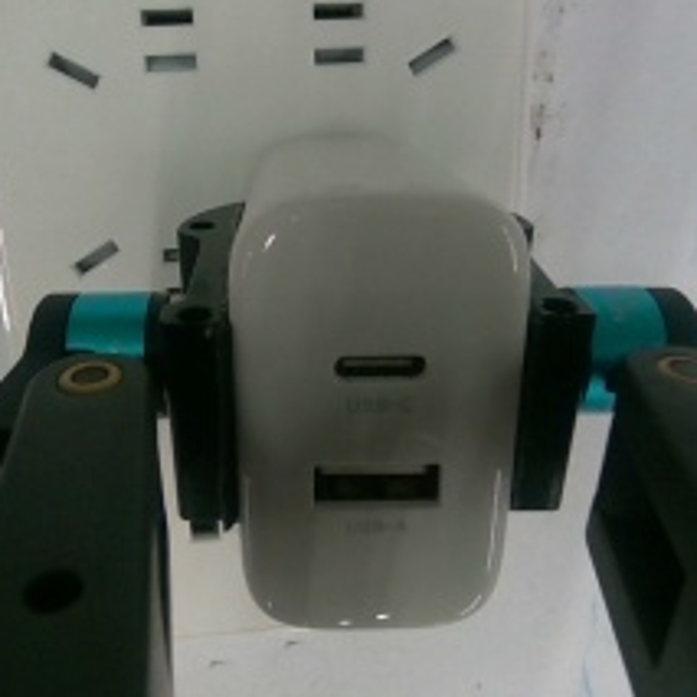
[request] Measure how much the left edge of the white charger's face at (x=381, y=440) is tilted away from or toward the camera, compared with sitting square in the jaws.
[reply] 3 deg toward
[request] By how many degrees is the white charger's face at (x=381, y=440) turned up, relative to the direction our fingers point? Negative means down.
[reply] -3
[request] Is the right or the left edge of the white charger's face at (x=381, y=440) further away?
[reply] right
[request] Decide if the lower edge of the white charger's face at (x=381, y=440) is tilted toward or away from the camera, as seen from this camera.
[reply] away
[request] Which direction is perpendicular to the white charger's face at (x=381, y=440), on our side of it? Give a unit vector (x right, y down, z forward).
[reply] (0.13, 0.42, -0.90)
